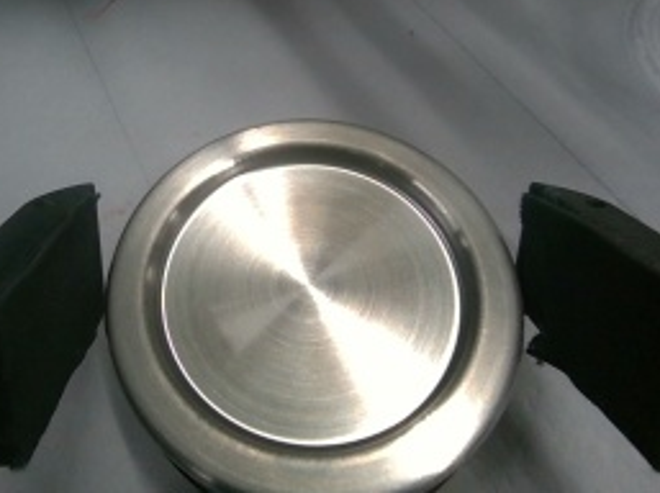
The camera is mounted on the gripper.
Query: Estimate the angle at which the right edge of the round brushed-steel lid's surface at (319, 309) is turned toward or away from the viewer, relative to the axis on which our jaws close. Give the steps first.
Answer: Normal (right, down, forward): x=0.04, y=-0.44, z=-0.90
Line between the fingertips: x=0.99, y=0.00, z=0.13
Result: 5 degrees toward the viewer
